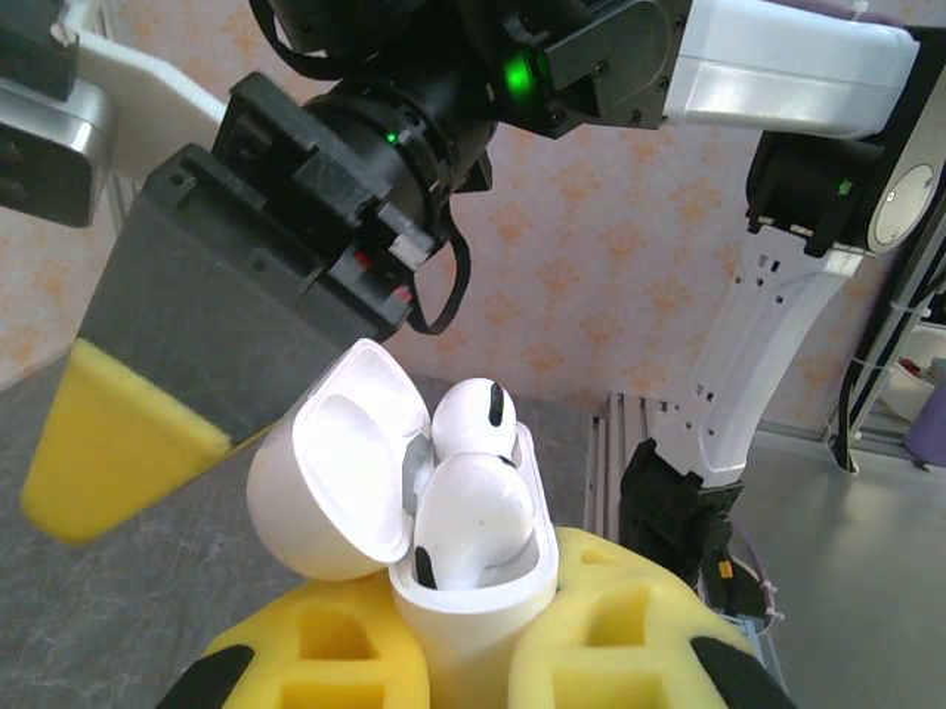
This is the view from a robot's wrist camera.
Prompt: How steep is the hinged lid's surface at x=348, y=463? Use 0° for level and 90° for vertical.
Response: 40°

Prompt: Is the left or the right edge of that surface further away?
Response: Right

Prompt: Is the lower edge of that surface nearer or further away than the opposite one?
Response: Nearer

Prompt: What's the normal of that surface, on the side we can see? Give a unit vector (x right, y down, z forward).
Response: x=0.71, y=-0.54, z=-0.45

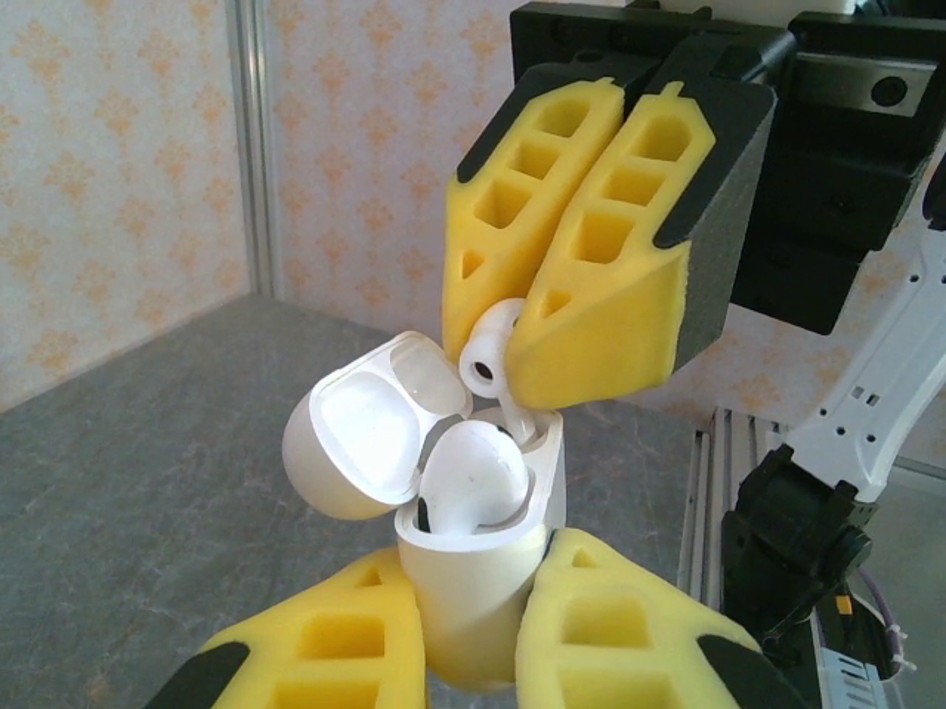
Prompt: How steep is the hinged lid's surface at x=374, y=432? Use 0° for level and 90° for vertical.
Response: 43°

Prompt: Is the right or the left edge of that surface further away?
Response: Right

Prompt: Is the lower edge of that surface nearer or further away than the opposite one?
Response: Nearer

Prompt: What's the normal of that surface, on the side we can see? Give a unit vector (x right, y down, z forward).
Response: x=0.75, y=-0.56, z=-0.35

